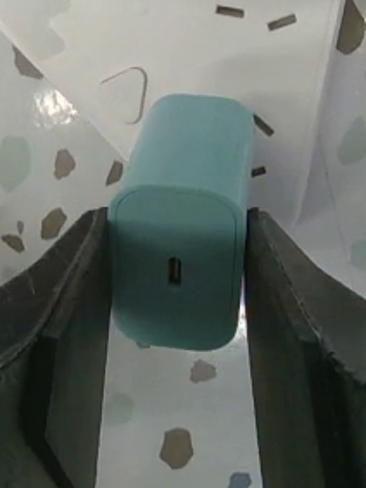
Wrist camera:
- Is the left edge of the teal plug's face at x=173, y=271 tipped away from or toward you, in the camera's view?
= away
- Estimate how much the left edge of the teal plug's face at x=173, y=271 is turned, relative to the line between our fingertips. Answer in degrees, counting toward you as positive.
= -6
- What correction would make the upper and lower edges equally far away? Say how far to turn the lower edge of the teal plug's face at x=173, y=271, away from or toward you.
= turn it 37 deg toward me
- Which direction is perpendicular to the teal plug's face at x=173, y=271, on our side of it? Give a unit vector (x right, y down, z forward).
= [-0.12, 0.56, -0.82]
